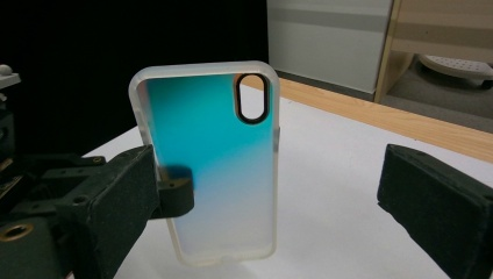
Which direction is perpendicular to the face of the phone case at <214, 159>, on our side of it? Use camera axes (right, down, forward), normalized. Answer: x=0.07, y=0.47, z=-0.88
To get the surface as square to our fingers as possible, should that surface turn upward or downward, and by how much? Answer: turn it 10° up
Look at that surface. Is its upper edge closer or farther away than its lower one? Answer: closer
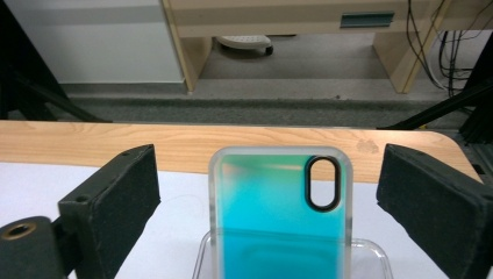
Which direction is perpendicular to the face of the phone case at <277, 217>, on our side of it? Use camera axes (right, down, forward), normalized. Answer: x=-0.08, y=0.12, z=-0.99
